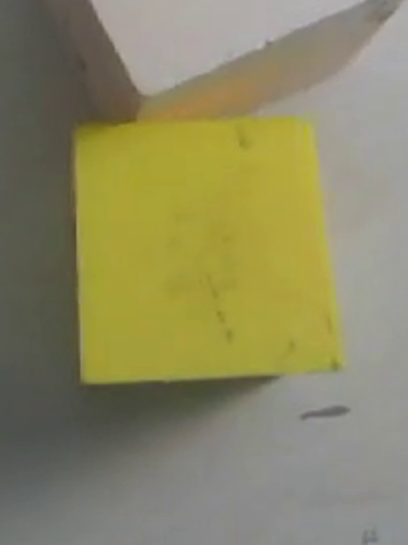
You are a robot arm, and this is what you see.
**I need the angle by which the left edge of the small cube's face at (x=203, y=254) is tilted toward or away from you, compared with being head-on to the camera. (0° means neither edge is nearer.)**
toward by 8°

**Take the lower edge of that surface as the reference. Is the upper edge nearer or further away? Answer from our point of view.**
further away

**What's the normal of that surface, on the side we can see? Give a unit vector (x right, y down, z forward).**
[0.15, -0.13, -0.98]

